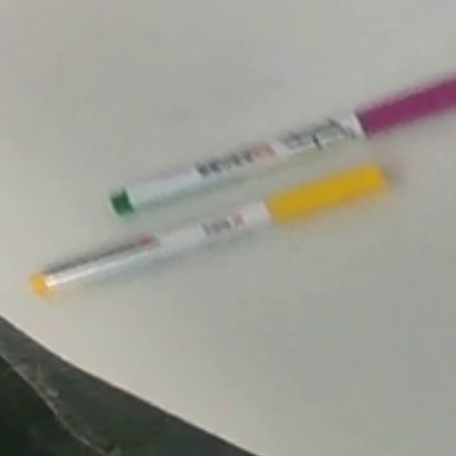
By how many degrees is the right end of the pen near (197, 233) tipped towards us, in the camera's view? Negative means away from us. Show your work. Ends: right (384, 175); left (30, 285)
Axis, left to right (right, down, forward): (0.94, -0.33, -0.03)
Result: 3
